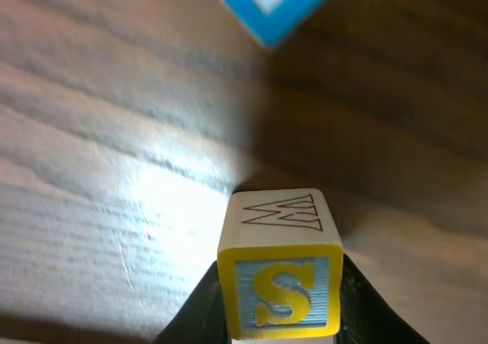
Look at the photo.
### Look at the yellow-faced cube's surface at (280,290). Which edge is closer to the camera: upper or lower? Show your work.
Normal (right, down, forward): [-0.06, 0.29, -0.95]
Result: The upper edge.

